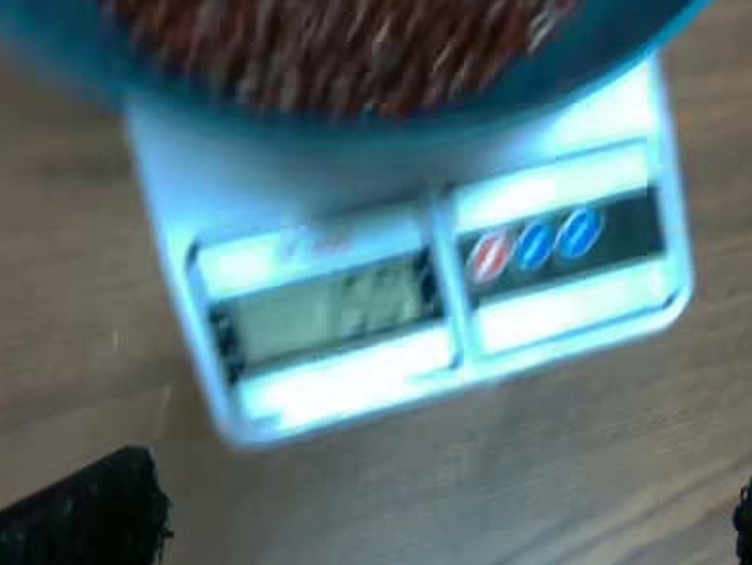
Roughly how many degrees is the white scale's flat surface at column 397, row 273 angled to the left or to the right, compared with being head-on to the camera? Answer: 4 degrees right
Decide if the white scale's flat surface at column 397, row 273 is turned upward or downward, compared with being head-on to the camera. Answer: Down
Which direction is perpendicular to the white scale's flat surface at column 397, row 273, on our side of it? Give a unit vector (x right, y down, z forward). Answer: (0.04, 0.18, -0.98)
